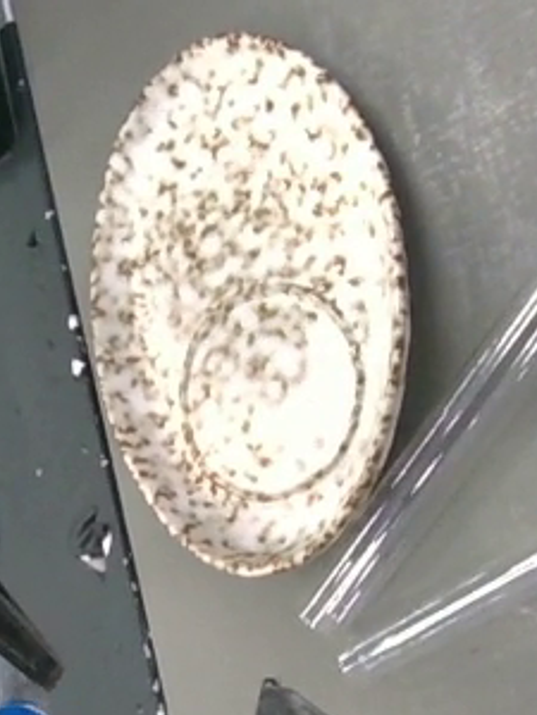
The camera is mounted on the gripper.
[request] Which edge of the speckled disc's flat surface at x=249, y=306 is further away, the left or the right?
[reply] Left
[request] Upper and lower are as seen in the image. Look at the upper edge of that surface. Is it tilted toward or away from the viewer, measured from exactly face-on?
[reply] Away
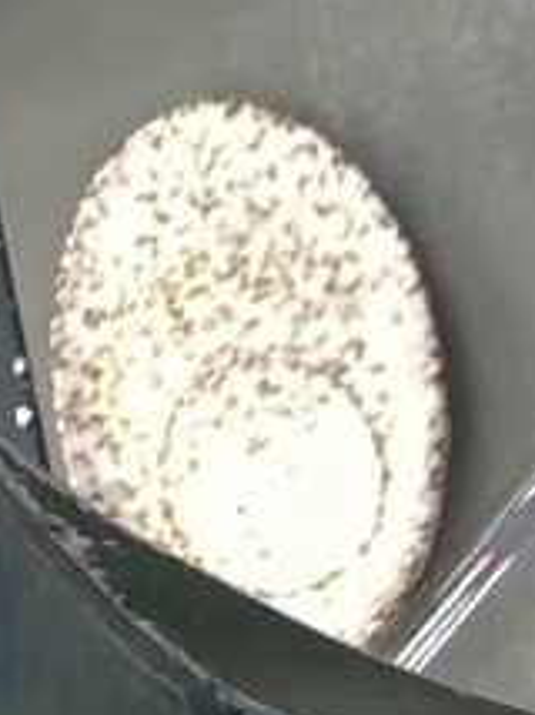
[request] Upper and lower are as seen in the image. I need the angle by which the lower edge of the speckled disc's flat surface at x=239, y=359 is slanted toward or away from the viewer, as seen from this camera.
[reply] 9° toward
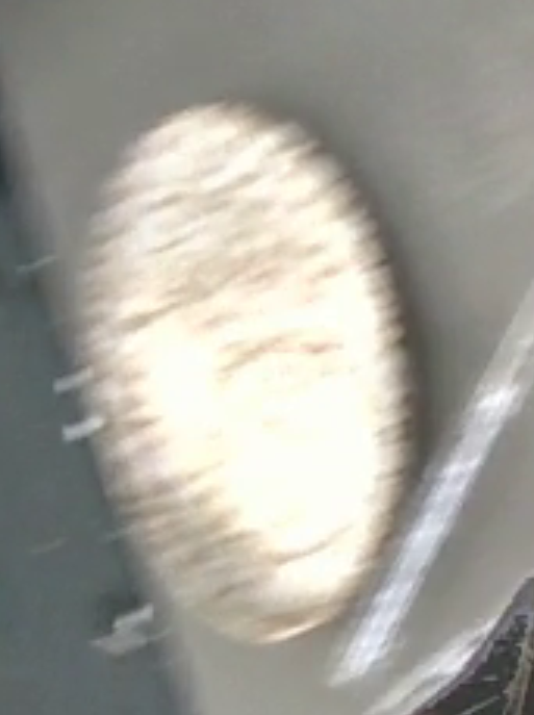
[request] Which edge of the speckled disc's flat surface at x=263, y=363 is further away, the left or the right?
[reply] Left
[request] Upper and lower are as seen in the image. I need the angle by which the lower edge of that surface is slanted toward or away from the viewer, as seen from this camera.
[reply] 4° toward
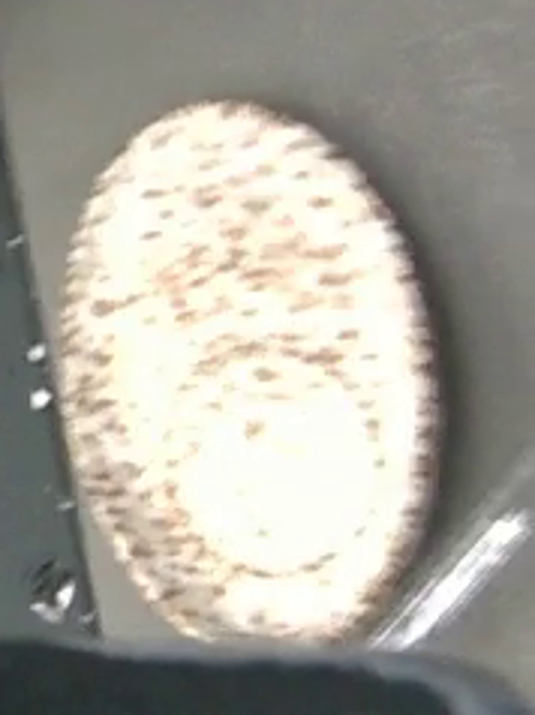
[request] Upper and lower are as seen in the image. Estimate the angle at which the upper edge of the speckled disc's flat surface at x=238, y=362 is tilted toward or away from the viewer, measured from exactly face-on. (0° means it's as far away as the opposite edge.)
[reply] 9° away
